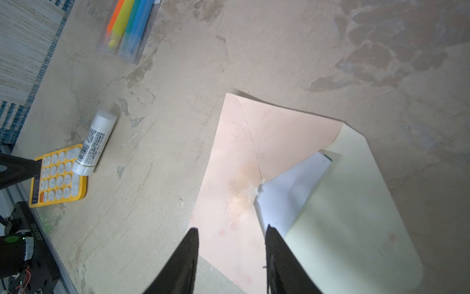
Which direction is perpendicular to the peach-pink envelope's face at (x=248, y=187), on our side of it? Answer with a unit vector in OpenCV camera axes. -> [-0.37, -0.12, -0.92]
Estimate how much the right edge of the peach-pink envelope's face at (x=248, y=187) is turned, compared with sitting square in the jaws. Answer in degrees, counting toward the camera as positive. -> 23
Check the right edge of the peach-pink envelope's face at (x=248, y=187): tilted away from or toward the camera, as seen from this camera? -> Toward
